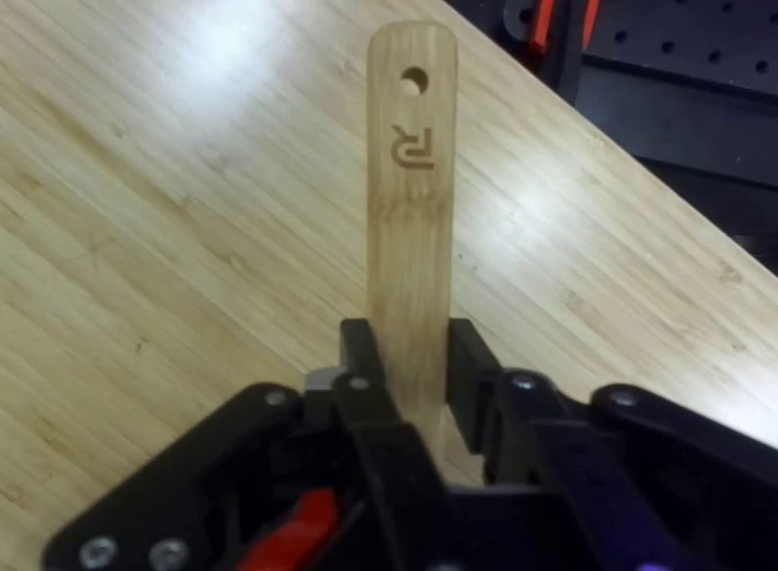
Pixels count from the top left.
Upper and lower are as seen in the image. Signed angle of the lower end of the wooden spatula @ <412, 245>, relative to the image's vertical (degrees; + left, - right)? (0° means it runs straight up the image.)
0

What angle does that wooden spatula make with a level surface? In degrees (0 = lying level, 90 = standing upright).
5 degrees

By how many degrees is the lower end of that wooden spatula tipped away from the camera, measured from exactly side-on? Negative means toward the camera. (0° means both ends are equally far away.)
7

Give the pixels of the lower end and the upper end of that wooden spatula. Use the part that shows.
<413, 457> and <410, 21>

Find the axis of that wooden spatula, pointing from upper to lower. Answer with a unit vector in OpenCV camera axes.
(0.01, 0.98, 0.18)

